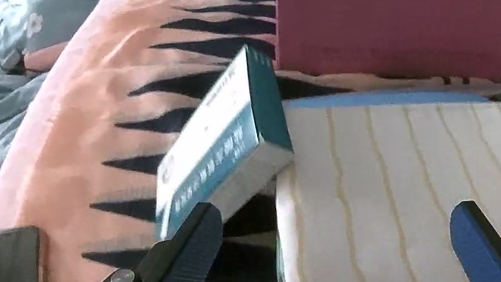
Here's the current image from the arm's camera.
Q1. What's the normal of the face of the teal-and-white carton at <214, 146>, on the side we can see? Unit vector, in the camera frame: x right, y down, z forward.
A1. [-0.81, -0.30, -0.50]

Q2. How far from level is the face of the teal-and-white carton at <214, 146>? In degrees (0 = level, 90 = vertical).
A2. 49°.

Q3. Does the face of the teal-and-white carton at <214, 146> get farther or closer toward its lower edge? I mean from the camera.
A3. Closer.

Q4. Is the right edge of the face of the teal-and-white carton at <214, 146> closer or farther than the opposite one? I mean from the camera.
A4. Closer.

